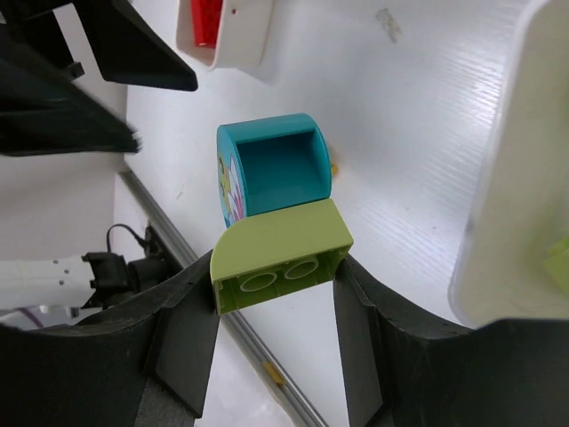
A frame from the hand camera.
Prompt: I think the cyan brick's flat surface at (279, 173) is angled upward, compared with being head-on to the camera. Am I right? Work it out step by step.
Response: Normal (right, down, forward): (0.17, -0.41, -0.89)
Result: yes

